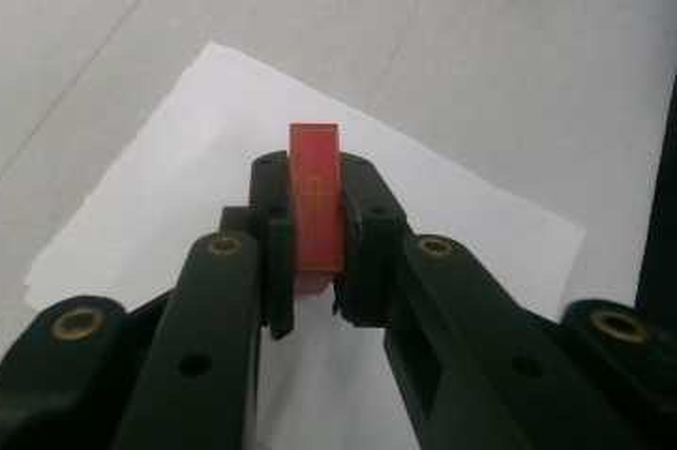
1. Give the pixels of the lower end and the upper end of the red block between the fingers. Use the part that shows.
x=320, y=293 and x=311, y=123
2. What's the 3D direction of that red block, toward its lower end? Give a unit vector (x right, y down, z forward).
[0.06, 0.98, -0.16]
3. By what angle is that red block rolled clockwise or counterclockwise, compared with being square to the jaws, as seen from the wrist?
CCW by 2 degrees
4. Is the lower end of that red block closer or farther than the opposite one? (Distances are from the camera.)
closer
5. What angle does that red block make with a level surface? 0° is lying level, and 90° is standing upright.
7 degrees
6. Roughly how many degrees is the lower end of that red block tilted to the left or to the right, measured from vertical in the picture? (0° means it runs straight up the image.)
right by 3 degrees
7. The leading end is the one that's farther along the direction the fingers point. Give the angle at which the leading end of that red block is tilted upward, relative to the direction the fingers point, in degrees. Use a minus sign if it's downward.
63
